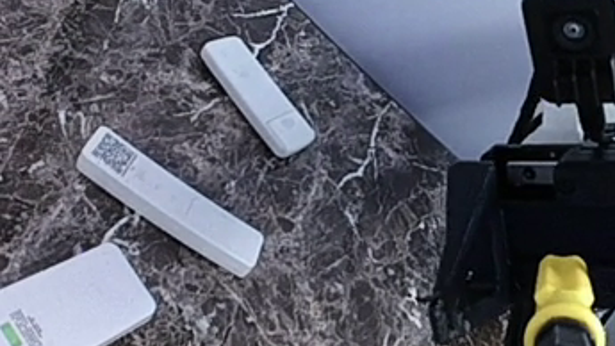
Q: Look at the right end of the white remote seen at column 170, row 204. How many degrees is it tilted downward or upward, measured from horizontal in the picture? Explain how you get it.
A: Ends: right column 256, row 261; left column 87, row 142
Result: 35° downward
